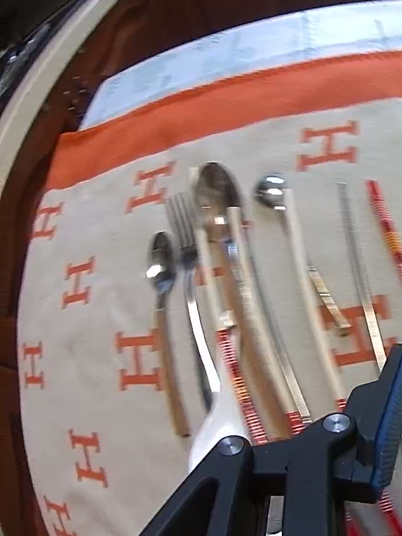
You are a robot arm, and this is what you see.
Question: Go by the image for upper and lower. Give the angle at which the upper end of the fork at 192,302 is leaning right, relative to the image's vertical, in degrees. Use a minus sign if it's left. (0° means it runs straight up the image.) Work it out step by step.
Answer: Ends: upper 183,193; lower 217,408
Result: -9

